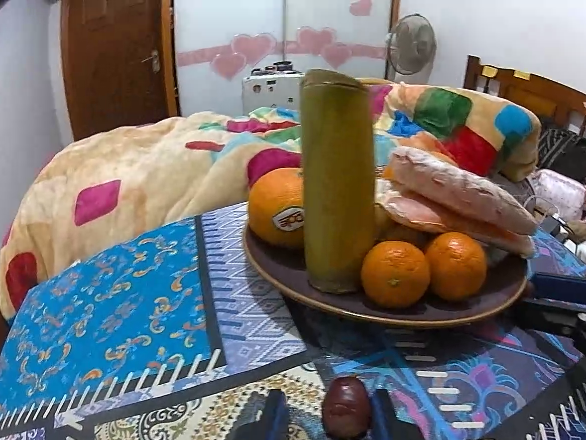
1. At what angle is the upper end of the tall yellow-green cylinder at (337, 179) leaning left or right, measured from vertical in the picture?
Left by 2°
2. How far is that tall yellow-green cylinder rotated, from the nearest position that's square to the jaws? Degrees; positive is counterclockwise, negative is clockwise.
3
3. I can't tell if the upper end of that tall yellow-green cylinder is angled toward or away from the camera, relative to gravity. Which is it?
Away
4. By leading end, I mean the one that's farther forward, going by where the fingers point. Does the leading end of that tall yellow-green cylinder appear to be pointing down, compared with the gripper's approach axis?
Yes
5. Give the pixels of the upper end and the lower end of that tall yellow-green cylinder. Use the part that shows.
(332, 68) and (340, 293)
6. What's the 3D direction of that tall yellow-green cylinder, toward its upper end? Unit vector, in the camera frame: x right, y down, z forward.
[-0.09, -0.97, -0.24]
